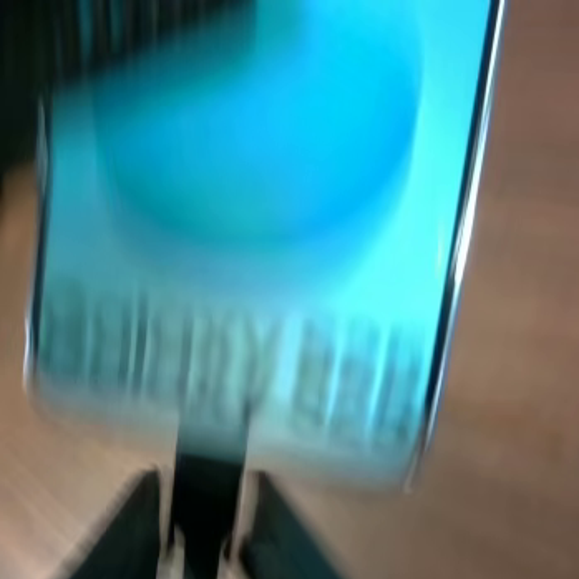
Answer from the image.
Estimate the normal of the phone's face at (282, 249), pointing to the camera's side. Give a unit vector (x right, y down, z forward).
(-0.08, 0.05, -1.00)
